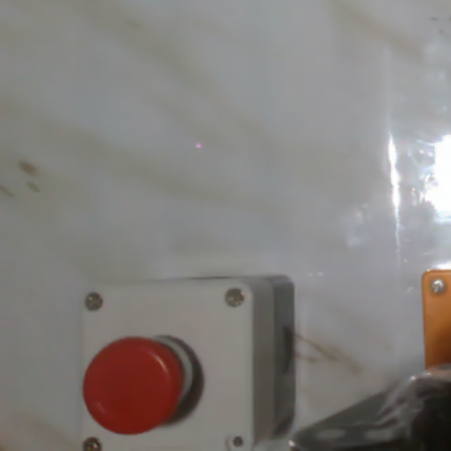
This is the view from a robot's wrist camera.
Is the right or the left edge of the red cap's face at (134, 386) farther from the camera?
left
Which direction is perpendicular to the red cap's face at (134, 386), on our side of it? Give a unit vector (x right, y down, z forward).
(-0.30, -0.06, -0.95)
